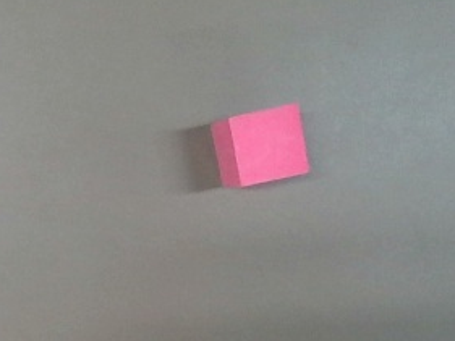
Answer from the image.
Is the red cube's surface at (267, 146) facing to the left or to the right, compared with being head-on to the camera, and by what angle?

right by 19 degrees

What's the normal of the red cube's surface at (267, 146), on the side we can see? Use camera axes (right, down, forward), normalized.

[0.26, -0.02, -0.96]

